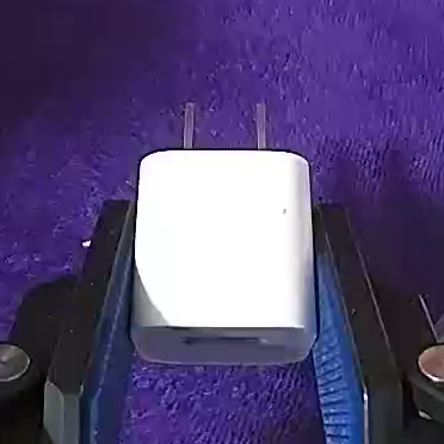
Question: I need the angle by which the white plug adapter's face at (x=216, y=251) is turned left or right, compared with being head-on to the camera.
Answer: left by 7 degrees

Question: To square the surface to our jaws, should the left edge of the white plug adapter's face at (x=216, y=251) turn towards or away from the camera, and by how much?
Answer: turn it towards the camera by 6 degrees

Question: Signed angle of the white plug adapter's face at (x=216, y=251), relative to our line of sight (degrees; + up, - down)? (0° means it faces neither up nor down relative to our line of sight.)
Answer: 19

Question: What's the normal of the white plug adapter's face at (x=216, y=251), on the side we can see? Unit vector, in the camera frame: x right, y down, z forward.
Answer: x=-0.11, y=-0.36, z=-0.93

